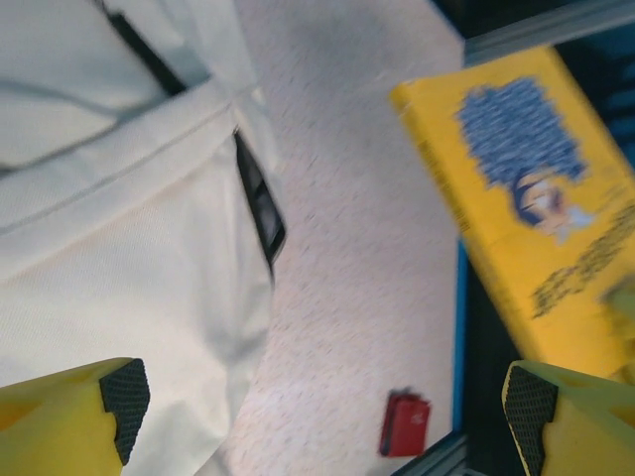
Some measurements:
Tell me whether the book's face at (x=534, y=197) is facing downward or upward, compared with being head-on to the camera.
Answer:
upward
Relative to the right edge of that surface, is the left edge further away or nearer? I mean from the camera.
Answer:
nearer
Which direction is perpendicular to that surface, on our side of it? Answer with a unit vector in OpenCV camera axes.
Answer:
x=0.26, y=-0.26, z=-0.93
